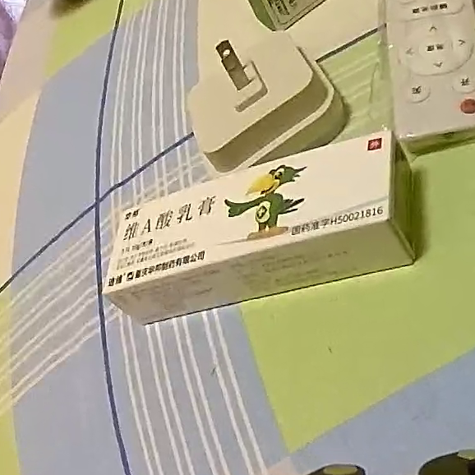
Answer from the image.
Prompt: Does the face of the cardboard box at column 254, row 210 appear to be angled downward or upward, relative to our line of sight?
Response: Up.

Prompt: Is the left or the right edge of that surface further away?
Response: Left.

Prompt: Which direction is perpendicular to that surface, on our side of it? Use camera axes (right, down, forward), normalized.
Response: (-0.53, -0.51, -0.68)

